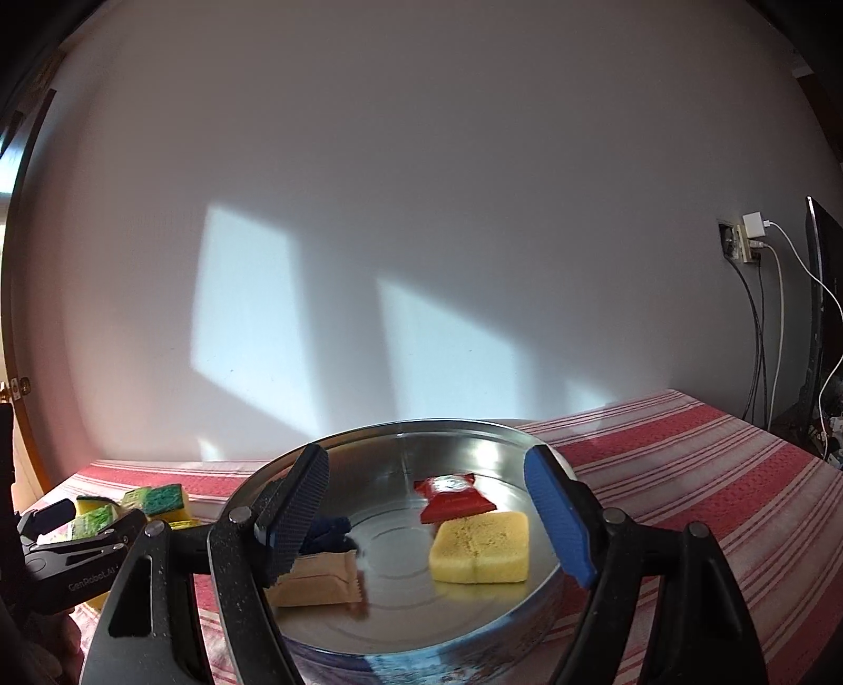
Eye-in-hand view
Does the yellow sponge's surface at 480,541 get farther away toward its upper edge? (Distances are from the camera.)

yes

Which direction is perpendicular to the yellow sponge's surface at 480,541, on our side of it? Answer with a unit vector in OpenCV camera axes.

(-0.17, -0.98, -0.12)

